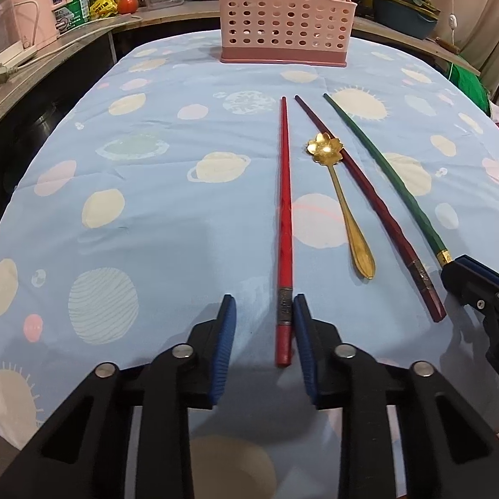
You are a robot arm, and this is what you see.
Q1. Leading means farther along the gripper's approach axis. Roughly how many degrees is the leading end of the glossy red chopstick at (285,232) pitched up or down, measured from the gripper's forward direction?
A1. 41° up

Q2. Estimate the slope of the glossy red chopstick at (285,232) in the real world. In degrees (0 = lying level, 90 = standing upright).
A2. 0°

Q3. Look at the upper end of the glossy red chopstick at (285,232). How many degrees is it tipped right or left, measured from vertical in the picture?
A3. 0°

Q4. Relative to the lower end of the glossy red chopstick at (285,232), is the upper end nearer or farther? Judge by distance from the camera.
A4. Farther

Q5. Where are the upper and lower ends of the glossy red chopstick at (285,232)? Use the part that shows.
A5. (283,97) and (282,366)

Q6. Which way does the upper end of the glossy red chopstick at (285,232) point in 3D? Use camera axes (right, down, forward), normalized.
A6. [0.08, -0.86, 0.50]

